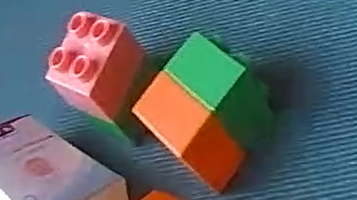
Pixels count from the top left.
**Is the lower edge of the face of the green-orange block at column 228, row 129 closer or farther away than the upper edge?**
Farther away.

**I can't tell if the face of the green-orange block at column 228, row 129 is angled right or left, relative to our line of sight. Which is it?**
Right.

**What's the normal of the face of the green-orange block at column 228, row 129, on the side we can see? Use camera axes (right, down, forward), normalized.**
x=0.56, y=0.42, z=-0.71

